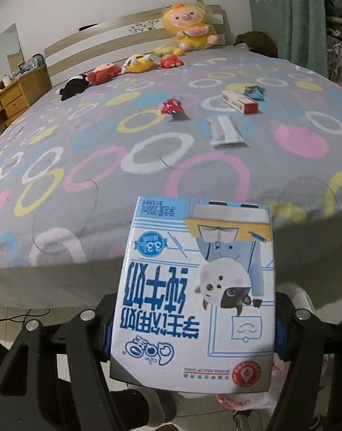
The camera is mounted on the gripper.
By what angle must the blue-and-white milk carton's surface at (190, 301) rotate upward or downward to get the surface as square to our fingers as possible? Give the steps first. Normal (right, down, forward): [-0.10, -0.50, -0.86]
Fingers: [0.10, -0.23, 0.97]
Result: Turn it 43° downward
